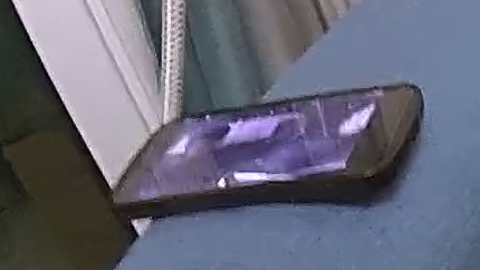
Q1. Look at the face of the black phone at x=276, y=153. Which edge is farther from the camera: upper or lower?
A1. The upper edge.

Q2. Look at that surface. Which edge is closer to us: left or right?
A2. The right edge.

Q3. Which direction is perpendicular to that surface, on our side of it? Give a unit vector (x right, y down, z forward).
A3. x=-0.37, y=-0.80, z=-0.47

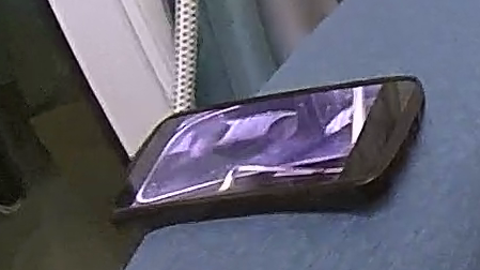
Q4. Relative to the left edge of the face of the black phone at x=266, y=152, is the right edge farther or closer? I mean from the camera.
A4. Closer.

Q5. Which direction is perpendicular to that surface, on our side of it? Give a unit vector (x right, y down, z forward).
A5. x=-0.40, y=-0.77, z=-0.51

